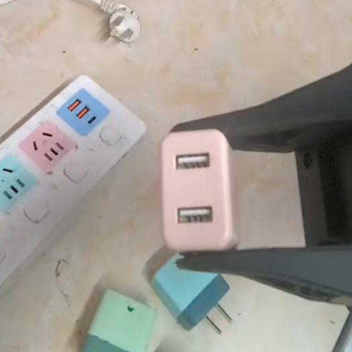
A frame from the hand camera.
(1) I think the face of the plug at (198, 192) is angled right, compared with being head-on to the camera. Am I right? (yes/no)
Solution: no
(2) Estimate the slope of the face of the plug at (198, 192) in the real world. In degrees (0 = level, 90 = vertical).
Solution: 29 degrees
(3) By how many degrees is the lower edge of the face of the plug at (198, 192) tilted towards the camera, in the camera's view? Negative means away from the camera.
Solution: 7
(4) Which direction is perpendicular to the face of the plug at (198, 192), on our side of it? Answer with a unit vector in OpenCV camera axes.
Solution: [-0.20, -0.15, -0.97]
